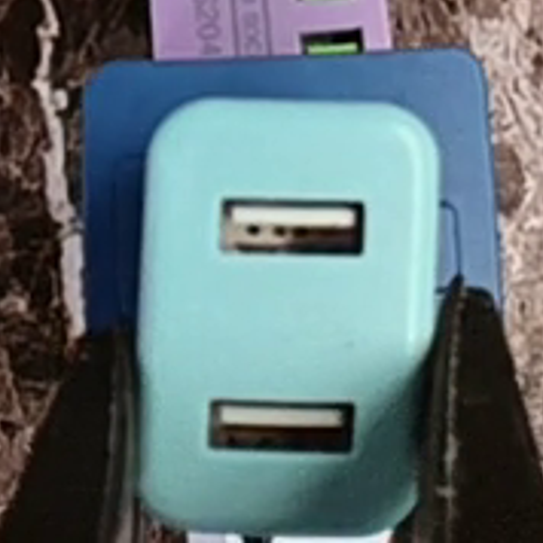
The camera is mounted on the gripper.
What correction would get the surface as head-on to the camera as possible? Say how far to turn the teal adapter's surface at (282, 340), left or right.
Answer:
turn it left by 1 degree
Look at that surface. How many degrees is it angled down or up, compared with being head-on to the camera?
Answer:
down by 15 degrees
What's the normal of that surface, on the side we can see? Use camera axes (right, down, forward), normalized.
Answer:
(0.00, 0.19, -0.98)
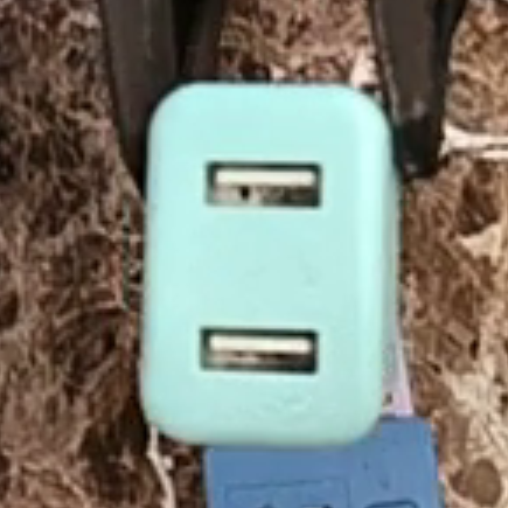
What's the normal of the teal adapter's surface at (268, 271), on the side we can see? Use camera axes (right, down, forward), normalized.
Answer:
(-0.10, 0.07, -0.99)
